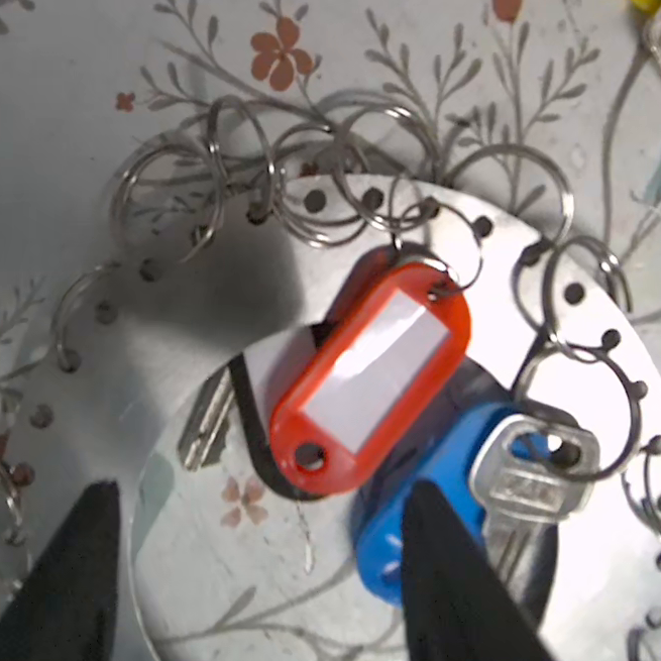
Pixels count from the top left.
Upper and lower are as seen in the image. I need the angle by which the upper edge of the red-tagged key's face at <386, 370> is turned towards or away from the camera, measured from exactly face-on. Towards the camera by 21°
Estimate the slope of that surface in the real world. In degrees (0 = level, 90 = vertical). 3°
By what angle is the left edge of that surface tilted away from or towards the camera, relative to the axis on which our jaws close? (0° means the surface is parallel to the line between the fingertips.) Towards the camera by 2°
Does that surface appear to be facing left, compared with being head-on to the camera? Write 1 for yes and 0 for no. 0
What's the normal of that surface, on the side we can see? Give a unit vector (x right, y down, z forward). (0.15, 0.31, -0.94)
